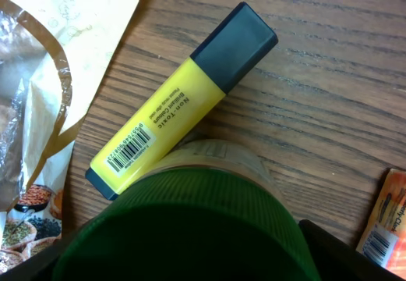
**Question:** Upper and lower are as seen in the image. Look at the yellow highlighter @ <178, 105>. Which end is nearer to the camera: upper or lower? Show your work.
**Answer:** Ends: upper <260, 17>; lower <98, 191>
Axis, lower to upper (right, down, forward): x=0.69, y=-0.70, z=-0.17
Result: Upper

